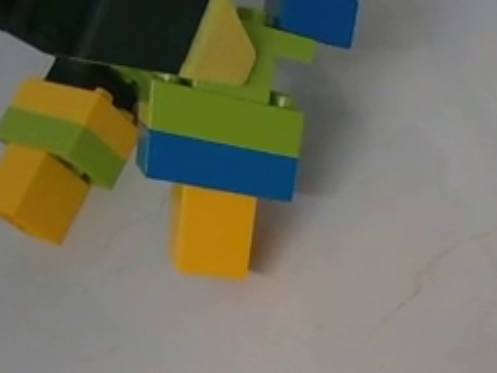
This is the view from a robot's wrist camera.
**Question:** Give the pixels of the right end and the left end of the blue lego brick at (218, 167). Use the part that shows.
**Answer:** (295, 181) and (137, 152)

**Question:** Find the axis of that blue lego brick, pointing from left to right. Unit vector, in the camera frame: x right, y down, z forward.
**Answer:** [0.97, 0.13, 0.20]

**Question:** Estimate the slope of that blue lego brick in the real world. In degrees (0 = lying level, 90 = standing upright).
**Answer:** 46°

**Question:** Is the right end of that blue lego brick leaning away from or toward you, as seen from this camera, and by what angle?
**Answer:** 10° away from me

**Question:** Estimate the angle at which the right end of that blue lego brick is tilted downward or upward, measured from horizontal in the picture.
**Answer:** 10° downward

